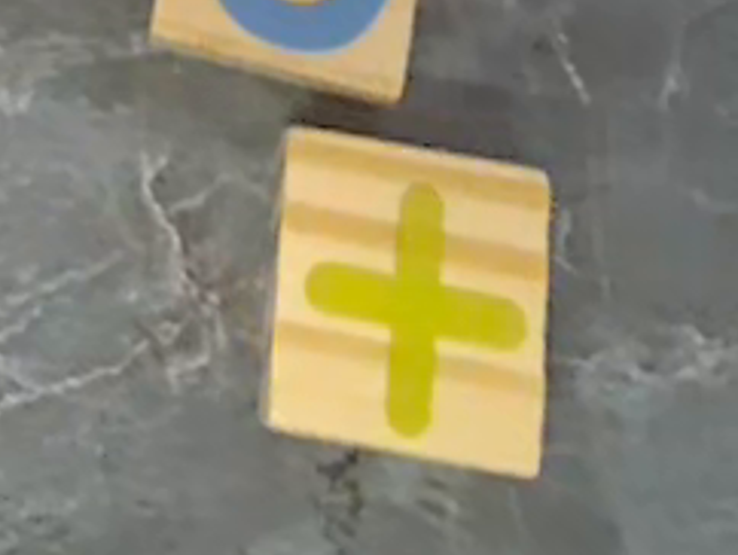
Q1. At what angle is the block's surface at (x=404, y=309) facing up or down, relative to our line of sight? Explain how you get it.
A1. Normal (right, down, forward): (0.12, -0.05, -0.99)
Result: Up by 2°.

